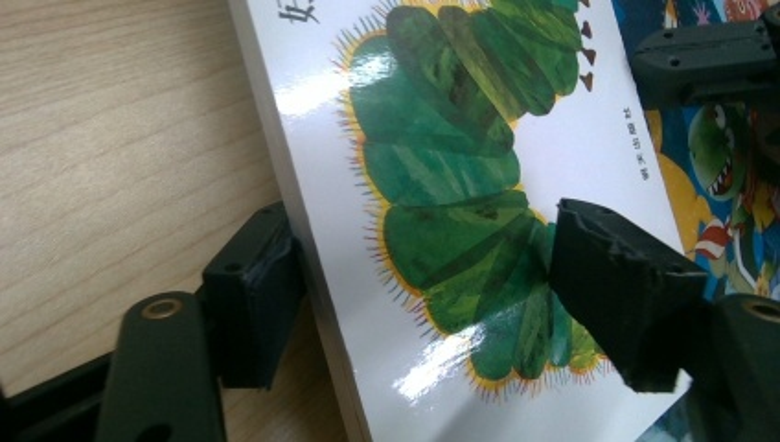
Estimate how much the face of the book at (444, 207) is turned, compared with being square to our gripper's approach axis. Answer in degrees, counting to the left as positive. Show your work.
Normal (right, down, forward): [0.44, -0.11, -0.89]
Fingers: [0.00, -0.30, 0.95]
Result: -28
